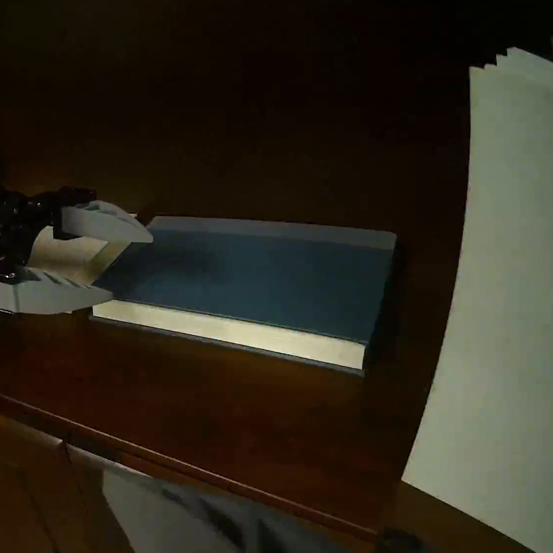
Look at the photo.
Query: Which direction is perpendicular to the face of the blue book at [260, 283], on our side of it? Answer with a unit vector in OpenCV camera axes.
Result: x=-0.01, y=-0.83, z=-0.56
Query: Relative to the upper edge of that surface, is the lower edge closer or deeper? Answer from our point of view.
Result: closer
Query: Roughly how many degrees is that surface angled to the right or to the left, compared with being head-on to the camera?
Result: 3 deg left
